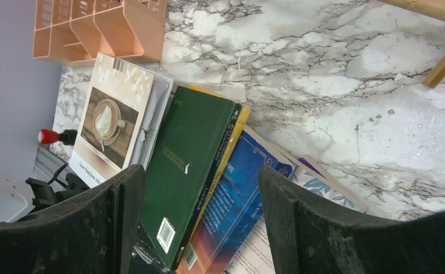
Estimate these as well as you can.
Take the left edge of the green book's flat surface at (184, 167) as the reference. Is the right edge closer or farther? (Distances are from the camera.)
closer
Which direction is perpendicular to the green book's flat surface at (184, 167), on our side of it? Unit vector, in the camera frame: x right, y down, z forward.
[-0.73, -0.24, -0.64]
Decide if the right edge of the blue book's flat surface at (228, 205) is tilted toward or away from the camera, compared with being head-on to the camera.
toward the camera
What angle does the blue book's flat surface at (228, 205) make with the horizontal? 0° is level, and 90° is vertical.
21 degrees
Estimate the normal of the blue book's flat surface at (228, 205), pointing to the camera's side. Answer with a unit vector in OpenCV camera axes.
[-0.73, -0.24, -0.64]
